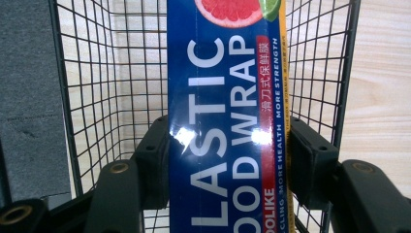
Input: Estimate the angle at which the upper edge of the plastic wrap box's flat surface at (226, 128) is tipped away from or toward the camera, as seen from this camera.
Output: toward the camera by 3 deg
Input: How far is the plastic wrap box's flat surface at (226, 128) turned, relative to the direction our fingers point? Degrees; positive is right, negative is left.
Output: -3
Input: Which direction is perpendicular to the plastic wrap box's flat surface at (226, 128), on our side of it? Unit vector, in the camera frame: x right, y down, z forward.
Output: x=-0.04, y=0.00, z=-1.00
